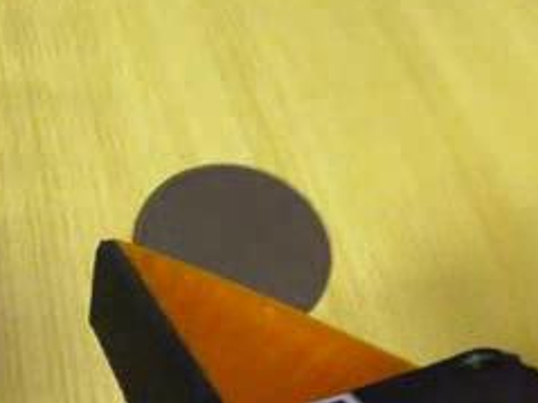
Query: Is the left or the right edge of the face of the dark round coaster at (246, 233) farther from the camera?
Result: the right edge
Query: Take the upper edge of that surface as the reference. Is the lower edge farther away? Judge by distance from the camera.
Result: no
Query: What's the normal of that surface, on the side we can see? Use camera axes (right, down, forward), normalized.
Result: (0.46, -0.43, -0.78)
